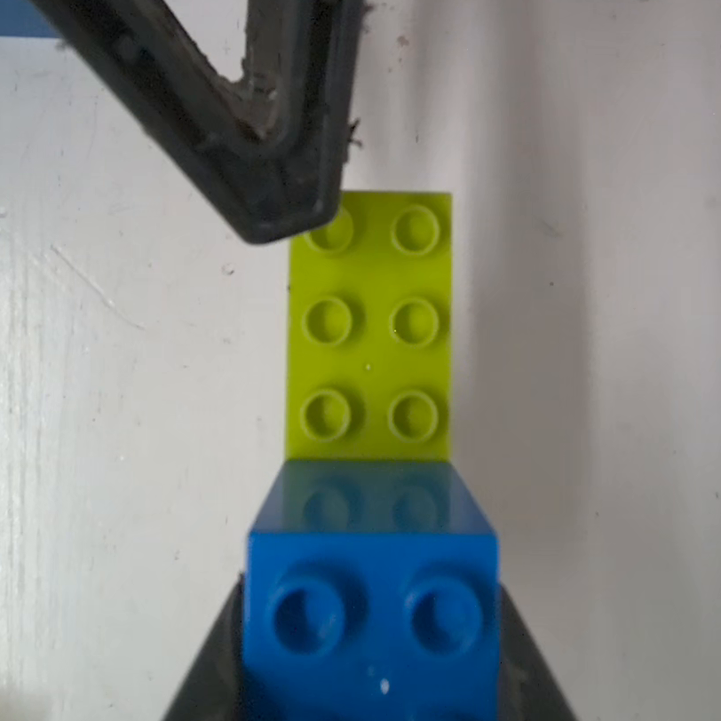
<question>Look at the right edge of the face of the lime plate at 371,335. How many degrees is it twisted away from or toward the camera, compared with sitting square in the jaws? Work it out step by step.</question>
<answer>Normal (right, down, forward): [-0.01, 0.03, -1.00]
Line between the fingertips: [1.00, 0.01, -0.01]
Result: 0 degrees</answer>
